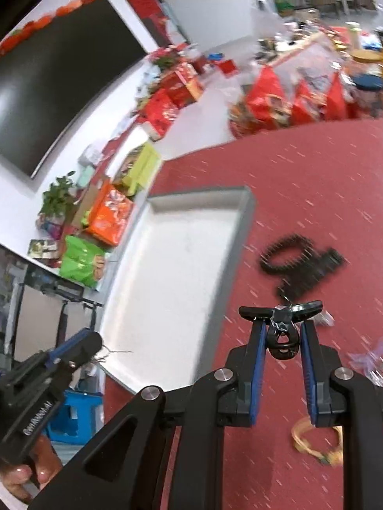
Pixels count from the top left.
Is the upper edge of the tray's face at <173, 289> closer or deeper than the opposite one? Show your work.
Normal (right, down, forward): x=-0.58, y=-0.41, z=-0.71
Result: deeper

